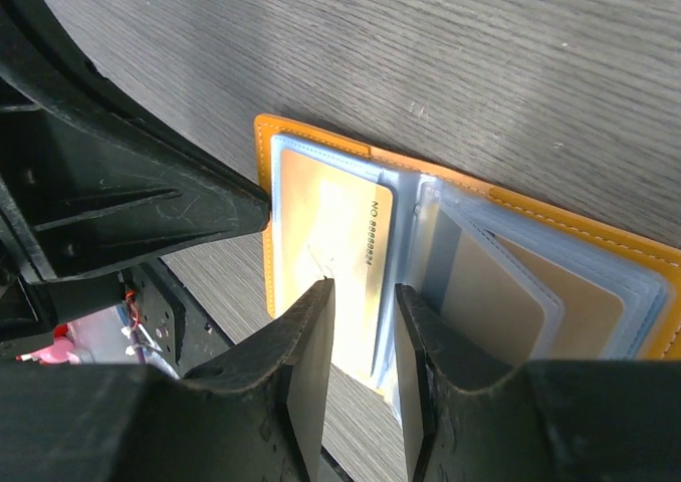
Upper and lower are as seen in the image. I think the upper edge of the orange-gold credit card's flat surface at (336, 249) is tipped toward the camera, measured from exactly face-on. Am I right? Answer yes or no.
yes
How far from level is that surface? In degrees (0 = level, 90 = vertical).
4 deg
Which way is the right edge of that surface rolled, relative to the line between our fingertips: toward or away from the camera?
toward
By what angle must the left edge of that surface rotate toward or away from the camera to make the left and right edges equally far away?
turn it 45 deg toward the camera
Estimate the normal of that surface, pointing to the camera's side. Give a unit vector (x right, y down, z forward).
x=-0.67, y=0.31, z=-0.68
